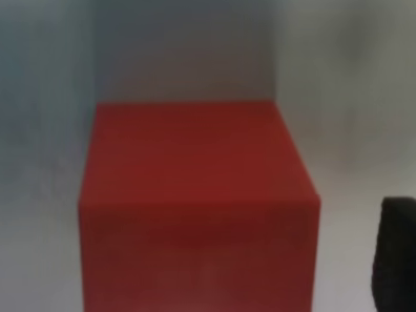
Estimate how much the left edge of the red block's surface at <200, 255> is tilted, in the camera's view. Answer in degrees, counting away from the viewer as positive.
-3
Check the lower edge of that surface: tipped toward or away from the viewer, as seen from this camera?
away
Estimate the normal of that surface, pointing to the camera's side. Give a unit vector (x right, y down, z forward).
(0.05, 0.46, -0.88)
